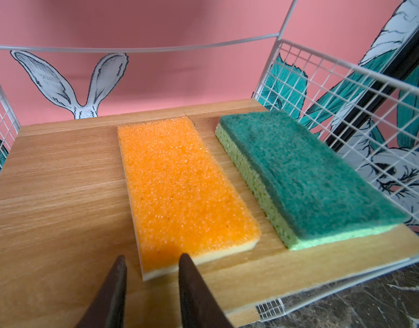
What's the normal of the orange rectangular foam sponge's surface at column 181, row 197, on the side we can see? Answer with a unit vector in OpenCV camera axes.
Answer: x=0.20, y=-0.68, z=-0.71
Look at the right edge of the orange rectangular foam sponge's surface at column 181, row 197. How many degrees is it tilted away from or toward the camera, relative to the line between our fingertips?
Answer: Toward by 2°
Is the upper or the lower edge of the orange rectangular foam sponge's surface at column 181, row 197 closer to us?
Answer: Lower
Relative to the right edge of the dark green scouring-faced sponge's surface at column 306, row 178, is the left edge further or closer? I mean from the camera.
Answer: Closer
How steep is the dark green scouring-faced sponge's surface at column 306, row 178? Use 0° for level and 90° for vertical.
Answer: 1°
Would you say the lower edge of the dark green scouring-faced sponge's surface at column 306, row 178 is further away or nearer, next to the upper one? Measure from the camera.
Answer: Nearer
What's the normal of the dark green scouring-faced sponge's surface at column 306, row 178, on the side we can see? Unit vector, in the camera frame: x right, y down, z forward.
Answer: x=0.20, y=-0.70, z=-0.69
